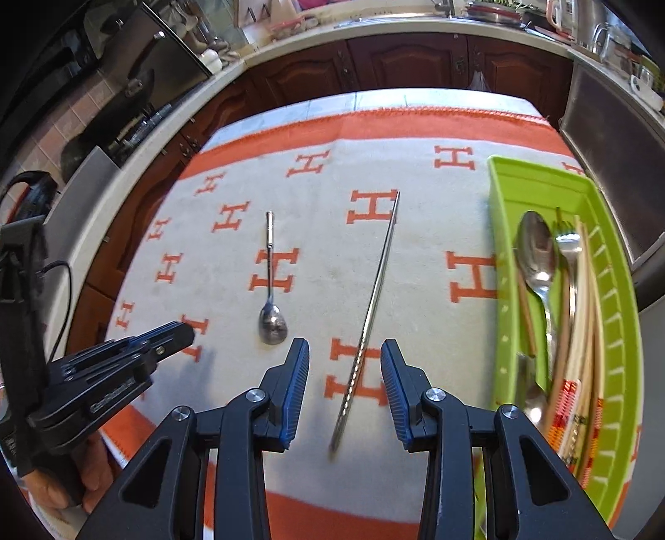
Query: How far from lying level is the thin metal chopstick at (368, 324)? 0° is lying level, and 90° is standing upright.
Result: 0°.
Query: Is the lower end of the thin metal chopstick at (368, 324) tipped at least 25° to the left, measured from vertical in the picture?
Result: No.
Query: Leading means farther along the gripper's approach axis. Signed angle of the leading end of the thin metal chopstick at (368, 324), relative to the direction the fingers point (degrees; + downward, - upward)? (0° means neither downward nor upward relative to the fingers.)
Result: -53
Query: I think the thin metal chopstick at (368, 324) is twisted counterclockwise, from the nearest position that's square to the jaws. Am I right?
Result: No.
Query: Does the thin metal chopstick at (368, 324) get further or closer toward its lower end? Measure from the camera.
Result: Closer.
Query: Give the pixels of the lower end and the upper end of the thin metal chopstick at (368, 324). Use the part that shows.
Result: (331, 454) and (398, 191)
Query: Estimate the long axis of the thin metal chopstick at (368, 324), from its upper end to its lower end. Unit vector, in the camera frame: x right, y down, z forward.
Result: x=-0.28, y=0.88, z=-0.38
